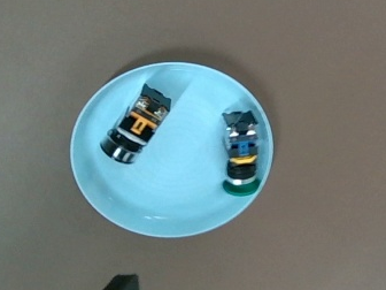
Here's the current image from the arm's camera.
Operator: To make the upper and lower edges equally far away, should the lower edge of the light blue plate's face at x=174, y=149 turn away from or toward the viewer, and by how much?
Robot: turn it toward the viewer by 27 degrees
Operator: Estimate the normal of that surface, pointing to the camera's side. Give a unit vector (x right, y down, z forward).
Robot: x=0.02, y=0.44, z=-0.90
